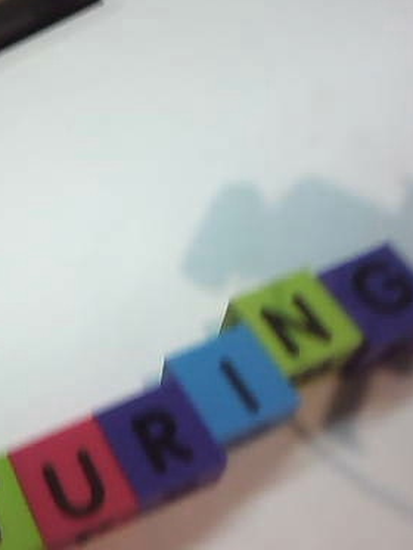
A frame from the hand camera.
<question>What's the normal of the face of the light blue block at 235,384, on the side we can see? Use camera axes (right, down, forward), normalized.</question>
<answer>x=0.10, y=-0.47, z=-0.88</answer>
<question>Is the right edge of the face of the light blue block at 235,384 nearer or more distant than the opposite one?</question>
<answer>More distant</answer>
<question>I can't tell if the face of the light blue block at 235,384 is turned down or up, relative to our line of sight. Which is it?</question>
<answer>Up</answer>
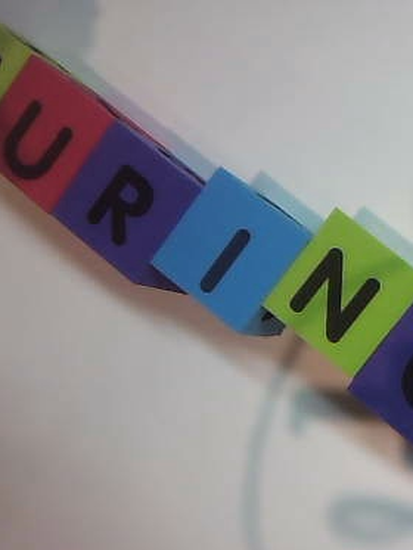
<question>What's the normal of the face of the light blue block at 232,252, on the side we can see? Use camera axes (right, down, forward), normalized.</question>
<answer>x=-0.44, y=-0.11, z=-0.89</answer>
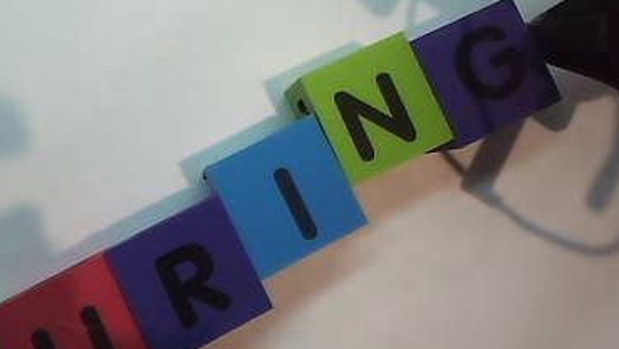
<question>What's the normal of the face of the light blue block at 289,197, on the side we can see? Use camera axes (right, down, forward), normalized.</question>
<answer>x=0.15, y=0.00, z=-0.99</answer>
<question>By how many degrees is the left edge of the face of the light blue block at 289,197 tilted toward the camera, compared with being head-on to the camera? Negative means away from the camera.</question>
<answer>7</answer>
